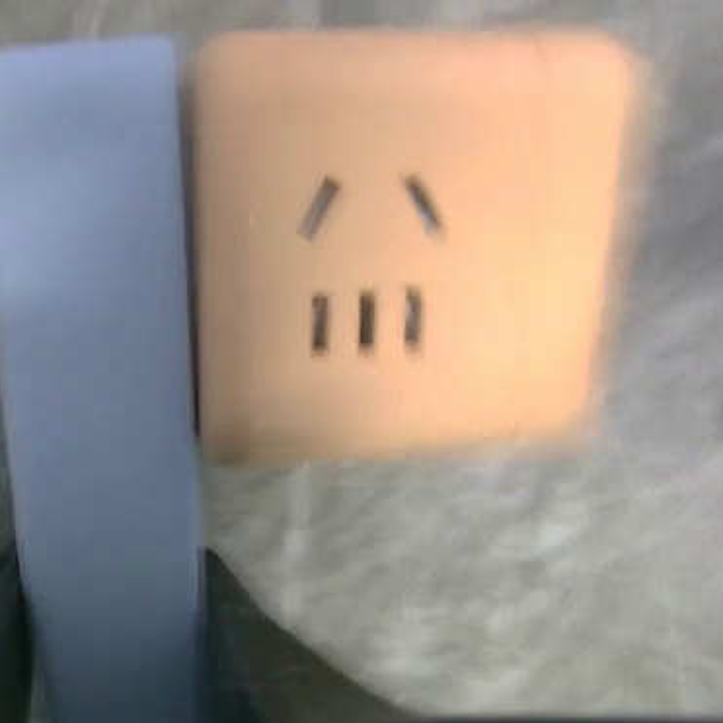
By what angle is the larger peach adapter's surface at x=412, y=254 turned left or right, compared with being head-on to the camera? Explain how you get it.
Normal (right, down, forward): (0.39, 0.18, -0.90)
Result: 26° right
